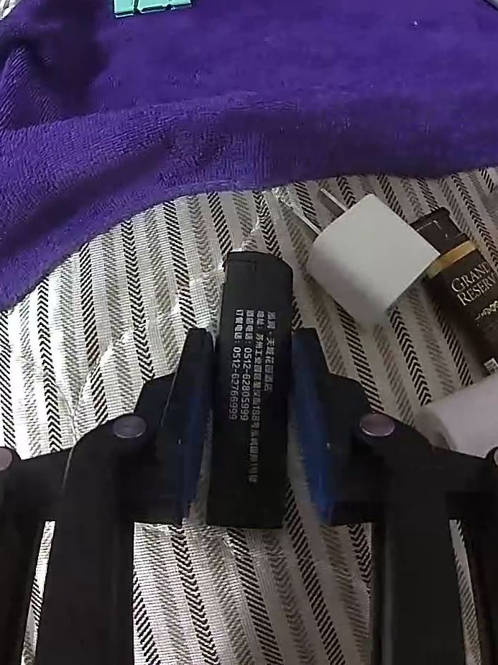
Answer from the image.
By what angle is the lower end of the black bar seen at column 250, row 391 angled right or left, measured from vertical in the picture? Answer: 2° left.
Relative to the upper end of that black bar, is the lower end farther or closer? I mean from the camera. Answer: Closer.
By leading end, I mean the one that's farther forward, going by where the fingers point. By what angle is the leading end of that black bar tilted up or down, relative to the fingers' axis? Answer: 45° up.
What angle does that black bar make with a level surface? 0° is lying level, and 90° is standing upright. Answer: 1°.
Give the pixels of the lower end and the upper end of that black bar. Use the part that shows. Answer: column 244, row 529 and column 255, row 251
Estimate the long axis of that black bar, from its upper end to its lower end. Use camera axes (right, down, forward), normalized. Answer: [-0.04, 0.96, -0.28]
